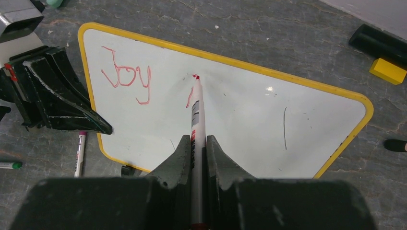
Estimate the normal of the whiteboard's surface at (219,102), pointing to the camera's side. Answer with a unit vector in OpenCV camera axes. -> x=-0.24, y=0.56, z=-0.79
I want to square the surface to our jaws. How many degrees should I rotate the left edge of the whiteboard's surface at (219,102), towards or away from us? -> turn it towards us by 14 deg
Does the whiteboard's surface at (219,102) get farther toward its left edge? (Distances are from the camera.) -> yes
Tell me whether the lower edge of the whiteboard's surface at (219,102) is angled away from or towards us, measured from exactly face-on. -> away from us
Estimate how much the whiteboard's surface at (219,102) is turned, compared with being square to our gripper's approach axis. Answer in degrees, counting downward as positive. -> -15
